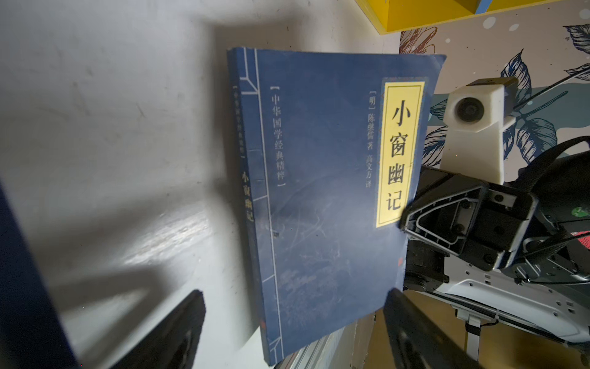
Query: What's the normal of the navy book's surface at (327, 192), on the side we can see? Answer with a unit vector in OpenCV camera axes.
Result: x=0.43, y=0.29, z=-0.85
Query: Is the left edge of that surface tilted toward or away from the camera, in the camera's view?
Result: toward
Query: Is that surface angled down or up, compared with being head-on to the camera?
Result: down
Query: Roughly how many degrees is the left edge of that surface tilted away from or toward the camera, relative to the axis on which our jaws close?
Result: 25 degrees toward
